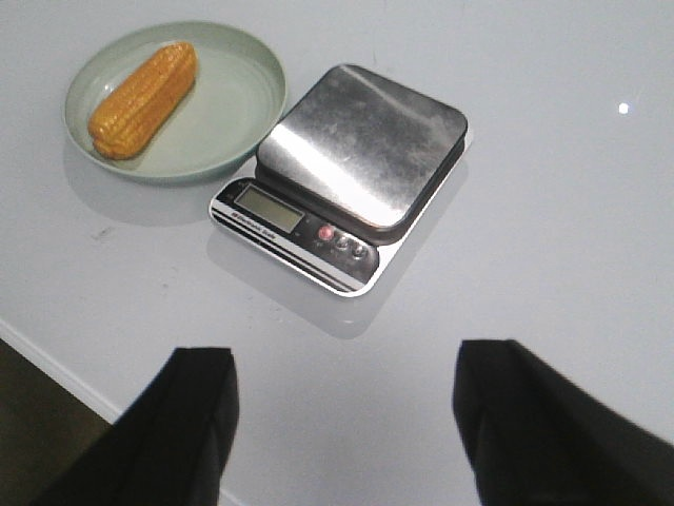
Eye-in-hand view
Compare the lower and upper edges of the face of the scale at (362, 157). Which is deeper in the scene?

the upper edge

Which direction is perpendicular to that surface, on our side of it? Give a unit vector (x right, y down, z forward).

x=0.00, y=-0.52, z=-0.85

